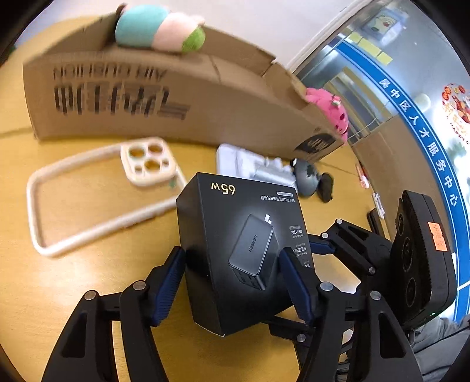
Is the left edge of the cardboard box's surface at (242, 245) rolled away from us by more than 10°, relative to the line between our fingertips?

No.

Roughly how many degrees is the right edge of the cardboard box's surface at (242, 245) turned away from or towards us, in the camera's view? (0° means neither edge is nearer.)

31° away.

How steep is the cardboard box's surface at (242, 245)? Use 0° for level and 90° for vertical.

3°.

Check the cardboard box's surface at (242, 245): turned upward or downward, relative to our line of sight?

Up.

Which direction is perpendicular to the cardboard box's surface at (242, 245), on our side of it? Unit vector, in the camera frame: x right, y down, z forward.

(0.47, -0.44, -0.77)

